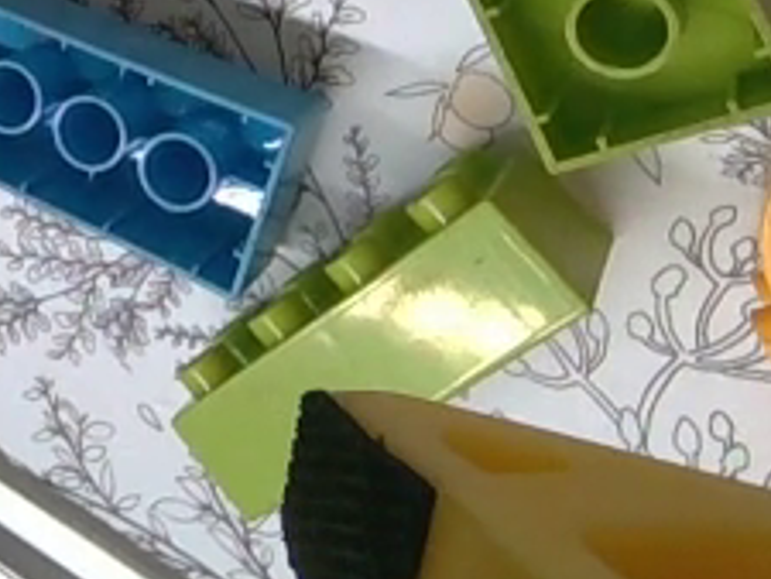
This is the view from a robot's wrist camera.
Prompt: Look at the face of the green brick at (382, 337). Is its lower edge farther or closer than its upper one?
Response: Farther

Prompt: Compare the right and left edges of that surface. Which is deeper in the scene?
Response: The left edge

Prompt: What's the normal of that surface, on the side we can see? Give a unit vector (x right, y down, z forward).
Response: x=-0.24, y=0.32, z=-0.92

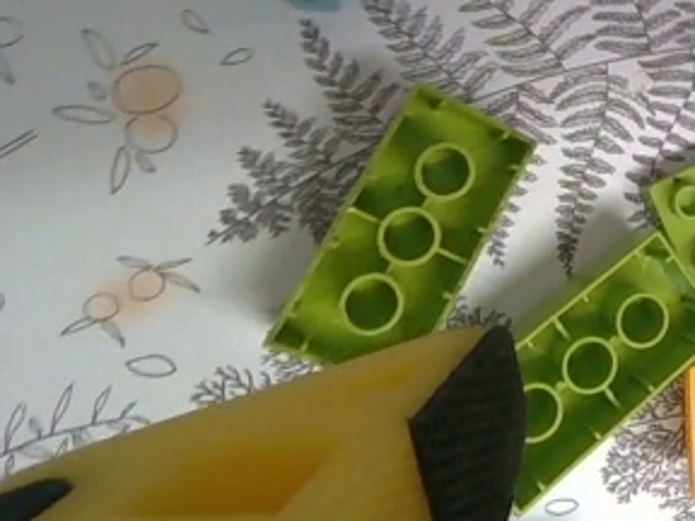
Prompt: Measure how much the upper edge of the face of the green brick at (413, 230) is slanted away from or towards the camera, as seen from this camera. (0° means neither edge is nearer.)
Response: 0 degrees

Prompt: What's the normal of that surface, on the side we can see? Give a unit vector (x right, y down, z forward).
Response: x=-0.04, y=0.02, z=-1.00

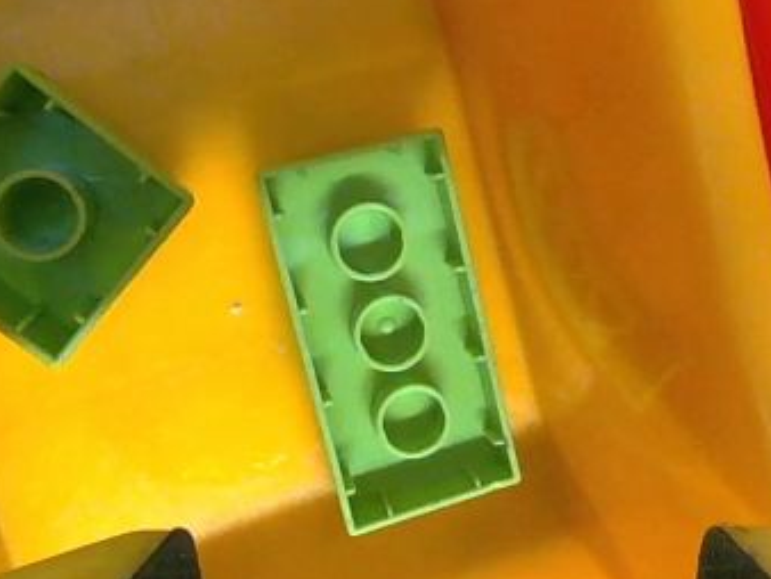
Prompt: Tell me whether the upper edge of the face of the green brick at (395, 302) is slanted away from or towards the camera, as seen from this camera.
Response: Towards the camera

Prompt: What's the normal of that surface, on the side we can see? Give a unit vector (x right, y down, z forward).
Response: x=0.17, y=0.18, z=-0.97

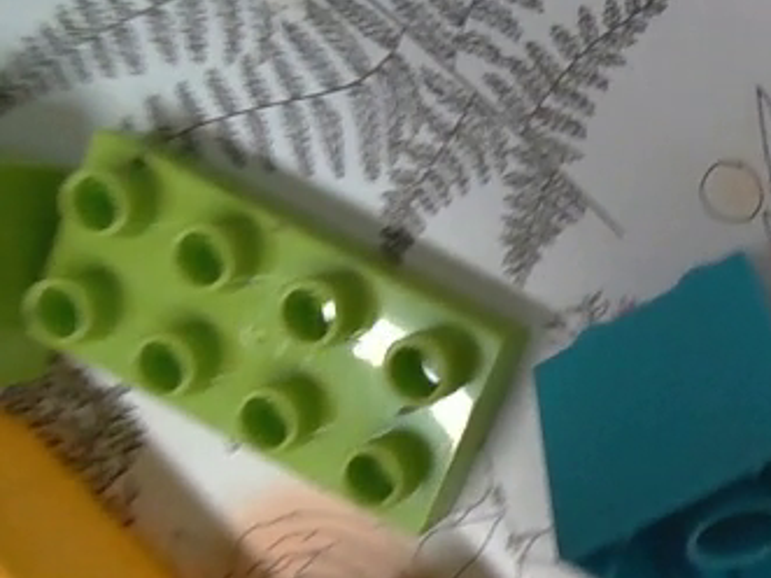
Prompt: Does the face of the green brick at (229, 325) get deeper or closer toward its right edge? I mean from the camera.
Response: Closer

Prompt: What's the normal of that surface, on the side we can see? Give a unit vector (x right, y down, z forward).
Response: x=-0.45, y=0.06, z=-0.89

